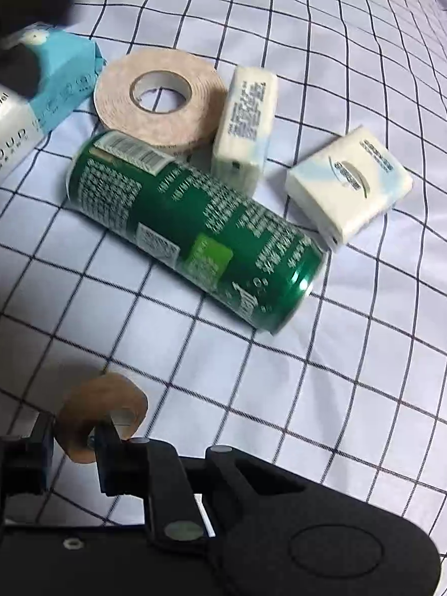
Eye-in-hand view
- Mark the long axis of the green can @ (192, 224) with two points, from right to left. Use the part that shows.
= (302, 304) and (75, 156)
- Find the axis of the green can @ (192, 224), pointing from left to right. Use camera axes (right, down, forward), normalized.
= [0.81, 0.59, -0.07]
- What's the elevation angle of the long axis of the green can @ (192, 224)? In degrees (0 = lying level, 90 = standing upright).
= 6°
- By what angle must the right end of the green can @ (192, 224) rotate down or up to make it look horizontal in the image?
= turn it 33° up
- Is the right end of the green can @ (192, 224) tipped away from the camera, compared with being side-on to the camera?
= no
